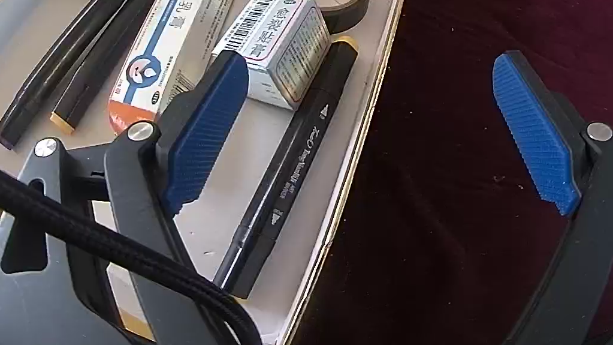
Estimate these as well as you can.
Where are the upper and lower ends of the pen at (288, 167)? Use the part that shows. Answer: (348, 37) and (229, 293)
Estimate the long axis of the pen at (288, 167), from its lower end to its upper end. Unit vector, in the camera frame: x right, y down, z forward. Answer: (0.38, -0.90, 0.21)
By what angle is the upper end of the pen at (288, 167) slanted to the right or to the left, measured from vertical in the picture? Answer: 25° right
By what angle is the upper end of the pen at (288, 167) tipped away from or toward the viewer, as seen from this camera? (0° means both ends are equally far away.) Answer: 14° away
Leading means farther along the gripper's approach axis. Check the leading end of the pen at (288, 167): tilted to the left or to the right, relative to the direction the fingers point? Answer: right
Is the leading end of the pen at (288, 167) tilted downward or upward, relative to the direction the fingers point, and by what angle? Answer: 26° up
